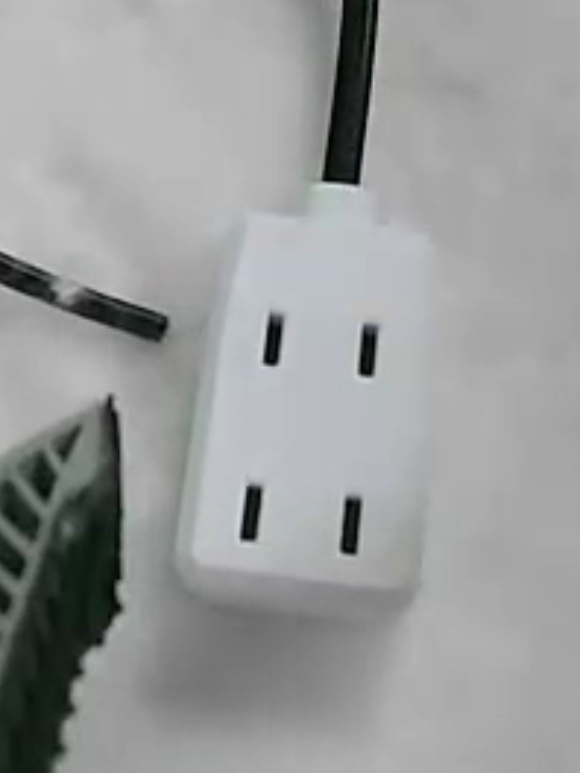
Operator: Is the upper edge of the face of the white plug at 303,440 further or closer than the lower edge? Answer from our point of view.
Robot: further
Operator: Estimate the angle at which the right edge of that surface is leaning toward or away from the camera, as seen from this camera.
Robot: 0 deg
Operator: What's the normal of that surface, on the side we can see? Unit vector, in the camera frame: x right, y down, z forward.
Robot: (-0.02, -0.24, -0.97)
